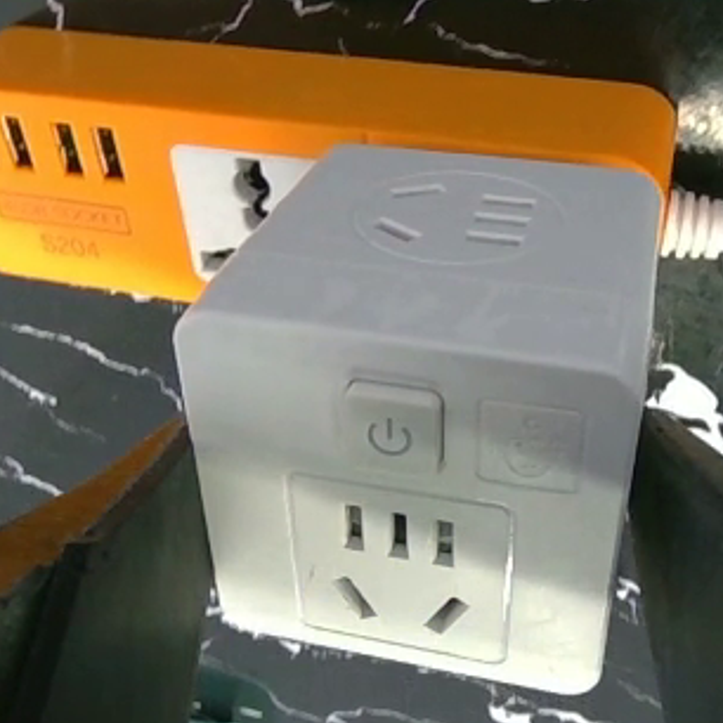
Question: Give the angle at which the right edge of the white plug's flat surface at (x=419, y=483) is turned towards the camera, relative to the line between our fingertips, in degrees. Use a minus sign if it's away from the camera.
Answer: 12

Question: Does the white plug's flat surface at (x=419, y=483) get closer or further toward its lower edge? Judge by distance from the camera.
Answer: Further

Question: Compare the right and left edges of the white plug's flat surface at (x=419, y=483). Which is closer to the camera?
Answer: The right edge

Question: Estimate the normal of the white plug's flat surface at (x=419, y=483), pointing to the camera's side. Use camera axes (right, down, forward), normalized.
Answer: [-0.28, 0.51, -0.81]

